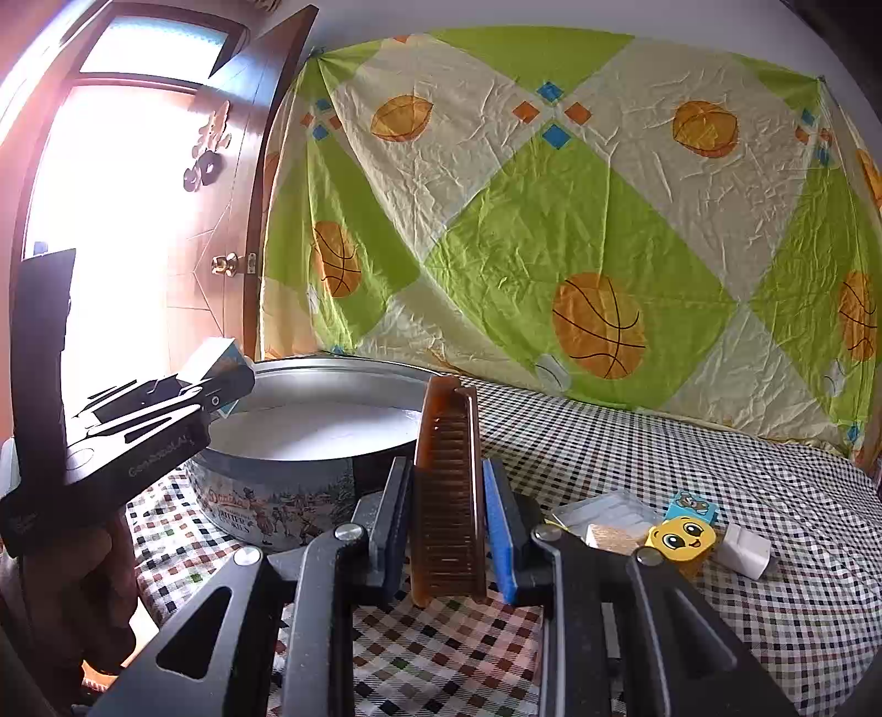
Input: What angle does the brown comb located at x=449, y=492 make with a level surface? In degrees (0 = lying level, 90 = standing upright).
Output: 28 deg
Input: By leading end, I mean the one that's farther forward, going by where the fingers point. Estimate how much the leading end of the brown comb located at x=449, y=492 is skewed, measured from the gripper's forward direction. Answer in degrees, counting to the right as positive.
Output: 1
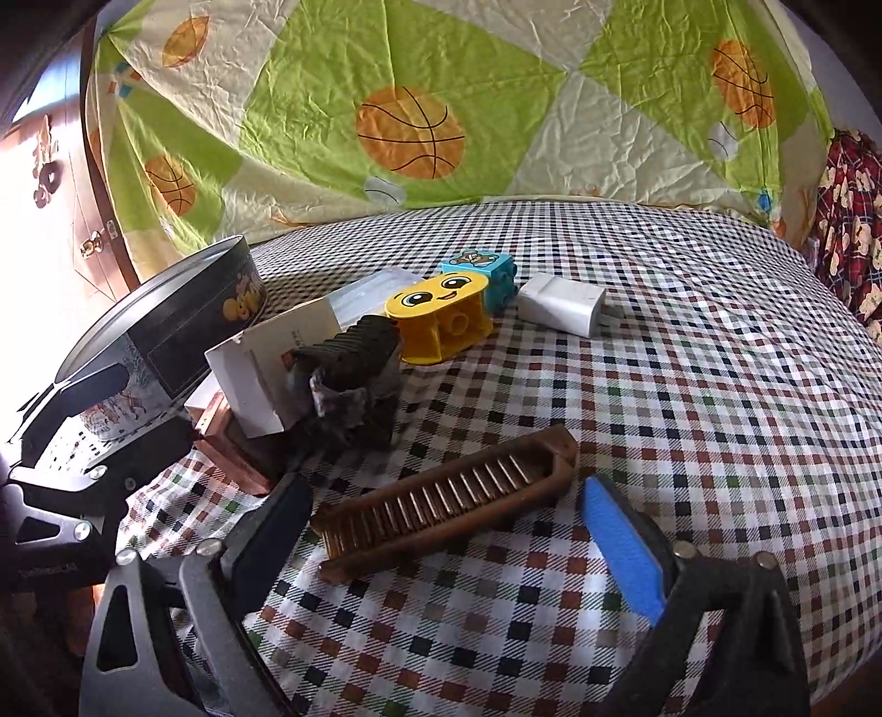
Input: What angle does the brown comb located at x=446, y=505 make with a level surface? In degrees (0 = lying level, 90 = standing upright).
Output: 1 deg
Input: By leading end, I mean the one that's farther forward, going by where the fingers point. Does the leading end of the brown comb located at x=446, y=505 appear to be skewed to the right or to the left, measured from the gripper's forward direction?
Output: To the right
